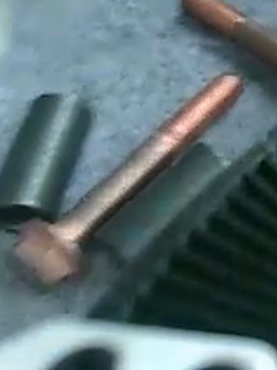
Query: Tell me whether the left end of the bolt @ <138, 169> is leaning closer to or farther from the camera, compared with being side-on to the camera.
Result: closer
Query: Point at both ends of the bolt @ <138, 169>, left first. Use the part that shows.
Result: <25, 273> and <238, 77>
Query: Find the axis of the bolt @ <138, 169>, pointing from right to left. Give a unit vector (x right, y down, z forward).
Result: [-0.66, 0.65, -0.38]
